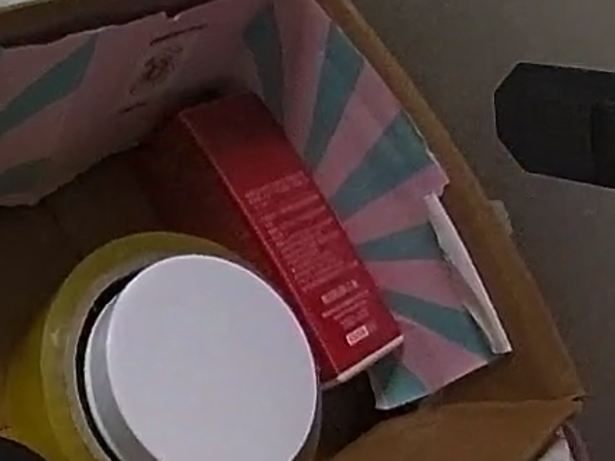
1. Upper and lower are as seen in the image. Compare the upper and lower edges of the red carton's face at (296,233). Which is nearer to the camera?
the lower edge
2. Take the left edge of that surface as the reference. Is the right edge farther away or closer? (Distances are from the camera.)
farther away
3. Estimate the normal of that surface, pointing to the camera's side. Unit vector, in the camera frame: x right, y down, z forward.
x=0.58, y=-0.45, z=-0.68
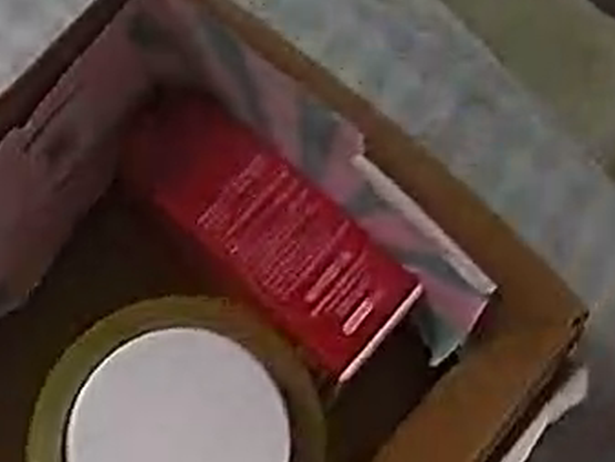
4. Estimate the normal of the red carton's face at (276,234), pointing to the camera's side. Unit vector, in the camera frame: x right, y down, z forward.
x=0.09, y=-0.35, z=-0.93
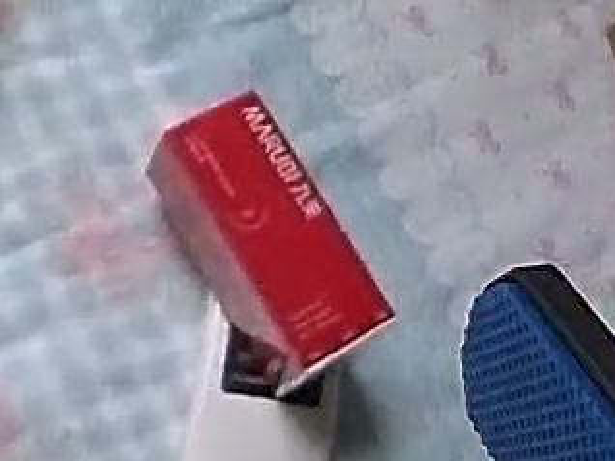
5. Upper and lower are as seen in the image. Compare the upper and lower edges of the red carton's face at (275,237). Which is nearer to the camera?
the lower edge
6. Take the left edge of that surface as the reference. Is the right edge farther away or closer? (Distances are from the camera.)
farther away
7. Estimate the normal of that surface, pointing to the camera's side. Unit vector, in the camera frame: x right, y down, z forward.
x=0.27, y=-0.32, z=-0.91
